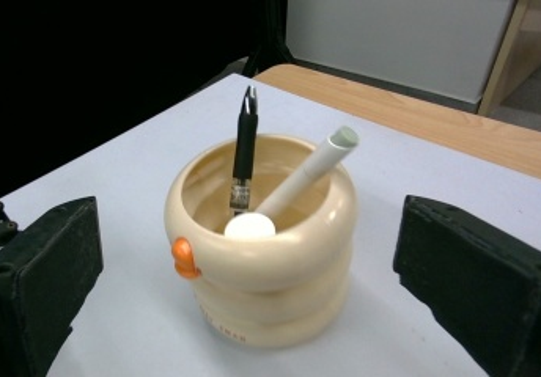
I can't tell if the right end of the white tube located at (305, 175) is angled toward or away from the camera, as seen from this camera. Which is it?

Toward the camera.

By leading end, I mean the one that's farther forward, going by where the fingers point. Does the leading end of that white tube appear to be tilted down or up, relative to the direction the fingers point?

Down.

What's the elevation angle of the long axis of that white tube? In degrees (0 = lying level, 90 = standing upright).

49 degrees.

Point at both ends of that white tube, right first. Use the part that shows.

(354, 132) and (260, 216)

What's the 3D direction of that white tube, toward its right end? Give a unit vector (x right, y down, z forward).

x=0.58, y=-0.56, z=-0.59

